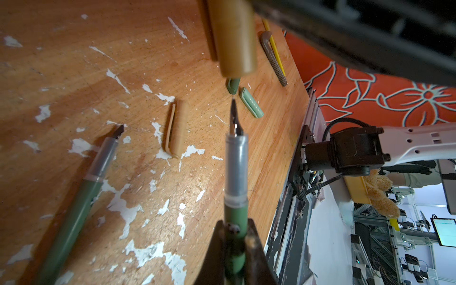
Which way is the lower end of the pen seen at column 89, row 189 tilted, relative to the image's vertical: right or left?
Left.
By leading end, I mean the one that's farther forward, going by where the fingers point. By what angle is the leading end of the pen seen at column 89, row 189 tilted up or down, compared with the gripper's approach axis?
41 degrees up.
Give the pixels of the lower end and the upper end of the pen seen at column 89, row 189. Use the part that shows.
column 44, row 284 and column 119, row 123
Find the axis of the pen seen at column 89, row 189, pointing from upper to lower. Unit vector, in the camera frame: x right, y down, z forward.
x=-0.17, y=0.92, z=-0.35
